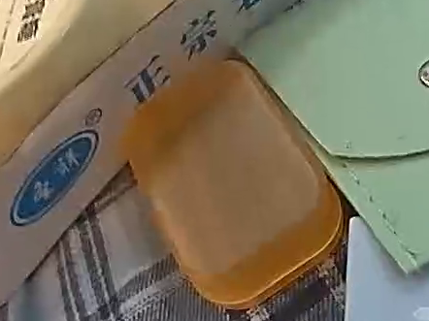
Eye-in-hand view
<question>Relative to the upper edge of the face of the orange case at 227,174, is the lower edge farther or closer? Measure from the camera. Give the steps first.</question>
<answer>Normal (right, down, forward): [-0.35, -0.50, -0.79]
Result: Closer.</answer>
